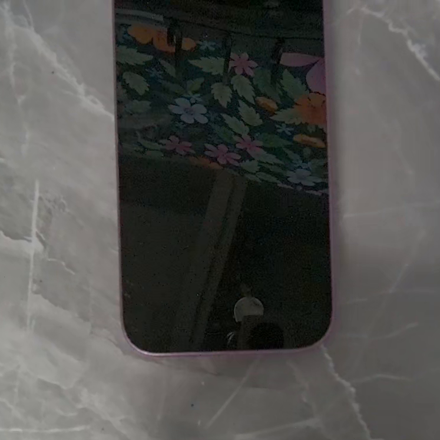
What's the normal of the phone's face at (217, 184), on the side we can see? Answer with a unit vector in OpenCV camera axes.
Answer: (-0.07, -0.29, -0.96)
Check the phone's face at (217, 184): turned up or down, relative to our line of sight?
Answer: up
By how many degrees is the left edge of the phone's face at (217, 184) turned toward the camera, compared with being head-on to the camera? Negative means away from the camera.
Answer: -5
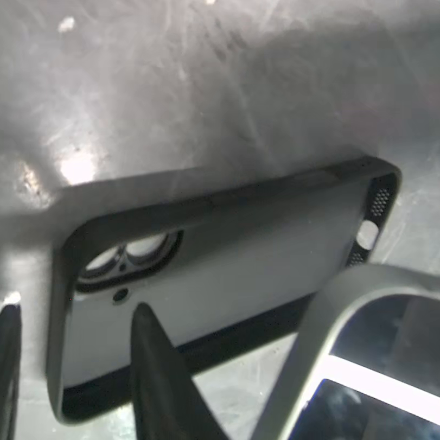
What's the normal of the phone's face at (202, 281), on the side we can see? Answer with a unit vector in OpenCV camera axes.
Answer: (0.62, 0.56, -0.55)
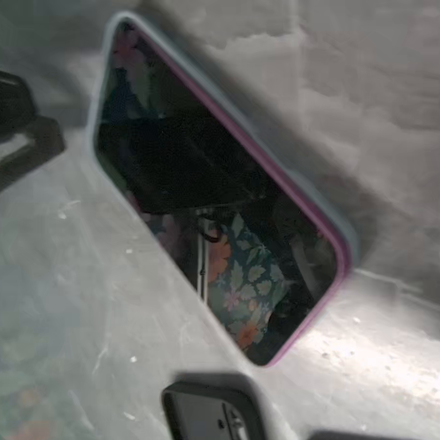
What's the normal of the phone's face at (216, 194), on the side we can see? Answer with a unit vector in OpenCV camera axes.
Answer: (-0.66, 0.12, -0.74)
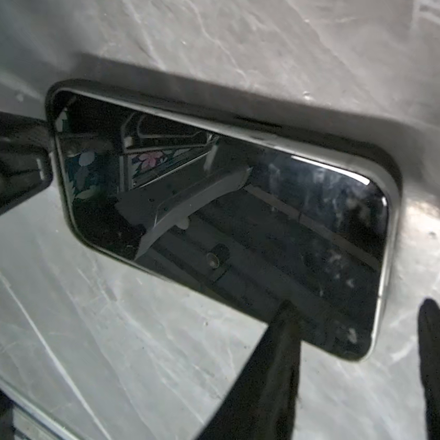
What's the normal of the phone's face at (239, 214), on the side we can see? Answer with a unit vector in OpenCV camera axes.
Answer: (-0.58, 0.48, -0.66)
